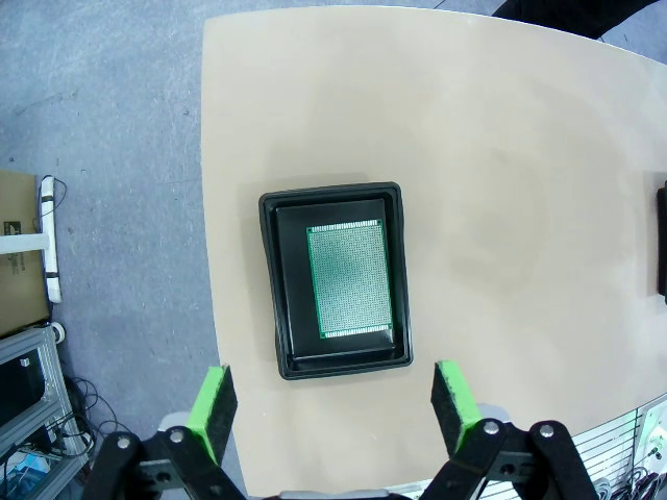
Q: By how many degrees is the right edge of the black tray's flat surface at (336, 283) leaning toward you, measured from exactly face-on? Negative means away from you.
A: -4
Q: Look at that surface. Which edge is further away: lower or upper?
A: The lower edge.
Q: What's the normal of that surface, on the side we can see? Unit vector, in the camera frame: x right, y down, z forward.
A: x=0.07, y=0.07, z=-0.99
